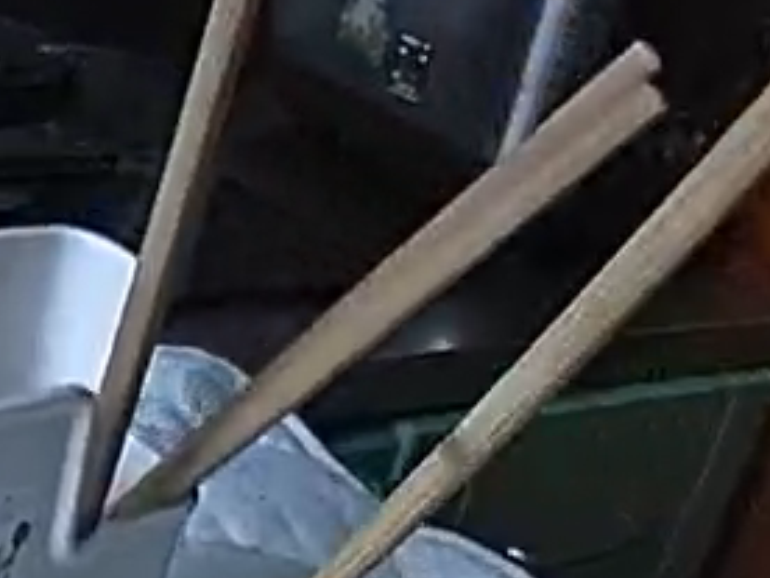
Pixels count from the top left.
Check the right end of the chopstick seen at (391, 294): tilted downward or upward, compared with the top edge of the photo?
Upward.
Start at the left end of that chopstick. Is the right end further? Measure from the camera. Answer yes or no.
No.
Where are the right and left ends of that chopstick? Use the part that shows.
(664, 65) and (114, 526)
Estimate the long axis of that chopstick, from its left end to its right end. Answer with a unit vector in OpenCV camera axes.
[0.74, -0.62, -0.24]
